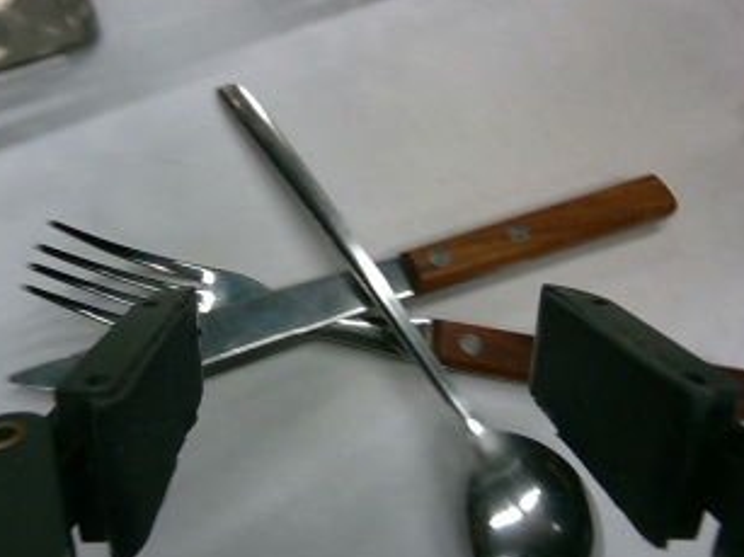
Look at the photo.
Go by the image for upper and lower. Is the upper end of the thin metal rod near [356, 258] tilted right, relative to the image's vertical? No.
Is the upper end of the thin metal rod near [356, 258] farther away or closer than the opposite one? Farther away.
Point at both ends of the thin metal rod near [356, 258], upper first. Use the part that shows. [230, 79] and [480, 436]
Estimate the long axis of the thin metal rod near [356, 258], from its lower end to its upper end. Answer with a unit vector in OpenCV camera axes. x=-0.56, y=-0.80, z=0.23
